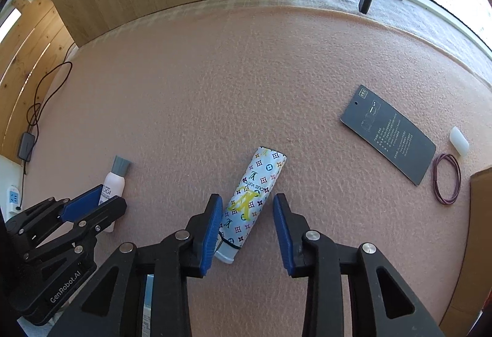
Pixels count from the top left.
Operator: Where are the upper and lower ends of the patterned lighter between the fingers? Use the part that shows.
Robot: (x=271, y=148) and (x=220, y=261)
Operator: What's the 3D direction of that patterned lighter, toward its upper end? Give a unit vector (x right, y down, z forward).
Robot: x=0.41, y=-0.89, z=0.21
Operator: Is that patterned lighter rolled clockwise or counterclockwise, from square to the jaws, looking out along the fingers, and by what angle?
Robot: 28 deg CW
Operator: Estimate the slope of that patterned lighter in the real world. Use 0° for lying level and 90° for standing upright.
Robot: 4 deg
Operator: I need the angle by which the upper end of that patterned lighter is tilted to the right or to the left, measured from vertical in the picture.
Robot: 25 deg right
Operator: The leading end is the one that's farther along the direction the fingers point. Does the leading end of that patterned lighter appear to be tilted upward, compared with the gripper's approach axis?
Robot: Yes
